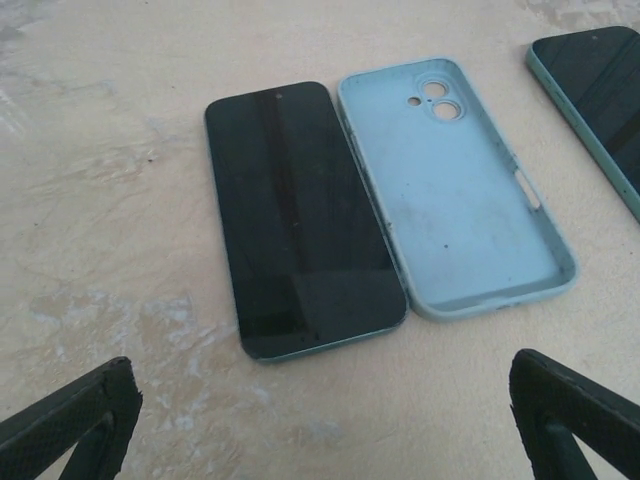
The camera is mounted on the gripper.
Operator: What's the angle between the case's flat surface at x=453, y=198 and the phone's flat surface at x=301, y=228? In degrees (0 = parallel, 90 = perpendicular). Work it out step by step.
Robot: Normal (right, down, forward): x=-0.02, y=-0.47, z=-0.88
Other normal: x=-0.01, y=-0.46, z=-0.89
Result: 1 deg
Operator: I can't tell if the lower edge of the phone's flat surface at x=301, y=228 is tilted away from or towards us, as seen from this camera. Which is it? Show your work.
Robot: Normal (right, down, forward): x=-0.01, y=-0.46, z=-0.89
Result: Towards
